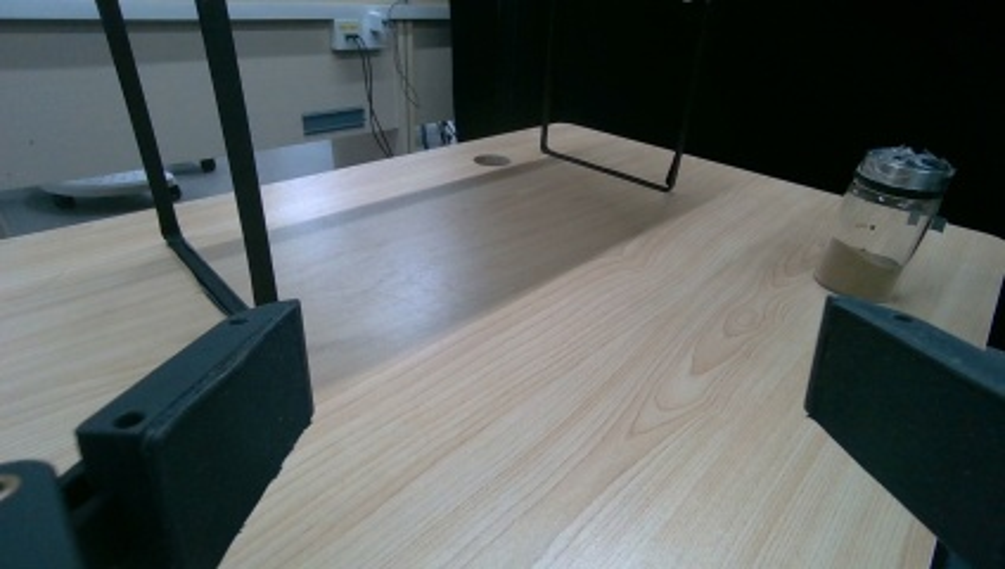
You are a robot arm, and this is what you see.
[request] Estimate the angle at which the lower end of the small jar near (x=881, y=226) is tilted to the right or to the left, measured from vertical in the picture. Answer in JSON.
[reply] {"direction": "left", "degrees": 25}
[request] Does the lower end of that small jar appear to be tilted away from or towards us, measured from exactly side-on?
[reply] Away
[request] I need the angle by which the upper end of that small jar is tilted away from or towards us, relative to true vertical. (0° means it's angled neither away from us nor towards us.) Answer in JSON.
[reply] {"direction": "away", "degrees": 2}
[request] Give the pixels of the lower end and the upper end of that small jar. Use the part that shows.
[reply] (x=848, y=296) and (x=917, y=149)
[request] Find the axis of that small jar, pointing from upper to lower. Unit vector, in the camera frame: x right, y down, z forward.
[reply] [-0.09, 0.87, 0.48]
